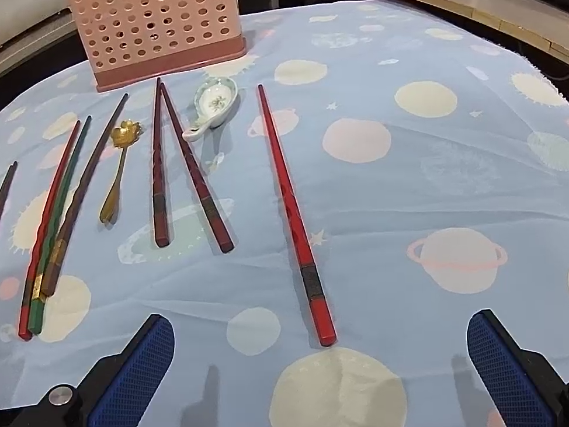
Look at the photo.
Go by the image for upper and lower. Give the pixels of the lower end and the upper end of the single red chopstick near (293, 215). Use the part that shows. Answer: (330, 346) and (259, 84)
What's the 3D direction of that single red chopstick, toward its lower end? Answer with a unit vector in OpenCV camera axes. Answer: [0.17, 0.70, -0.69]
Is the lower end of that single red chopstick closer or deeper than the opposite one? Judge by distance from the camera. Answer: closer
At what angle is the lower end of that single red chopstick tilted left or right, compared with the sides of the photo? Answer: right by 15°
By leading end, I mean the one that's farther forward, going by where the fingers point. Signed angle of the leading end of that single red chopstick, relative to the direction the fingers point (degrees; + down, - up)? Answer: -32
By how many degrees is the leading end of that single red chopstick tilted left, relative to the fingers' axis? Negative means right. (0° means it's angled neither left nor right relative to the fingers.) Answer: 17
